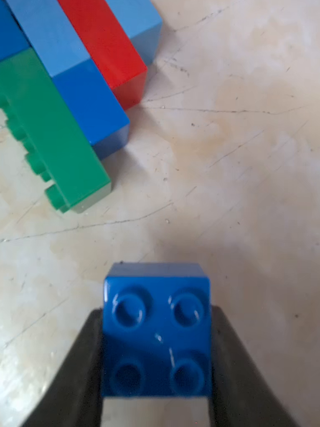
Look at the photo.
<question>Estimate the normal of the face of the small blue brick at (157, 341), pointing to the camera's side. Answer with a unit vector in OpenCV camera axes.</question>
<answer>[0.04, -0.02, -1.00]</answer>
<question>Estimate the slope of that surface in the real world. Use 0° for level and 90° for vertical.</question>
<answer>9 deg</answer>
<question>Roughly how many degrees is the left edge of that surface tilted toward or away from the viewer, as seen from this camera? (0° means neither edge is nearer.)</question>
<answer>2 deg toward the viewer</answer>
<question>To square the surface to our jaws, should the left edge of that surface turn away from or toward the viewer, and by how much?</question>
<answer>turn it 1 deg away from the viewer</answer>
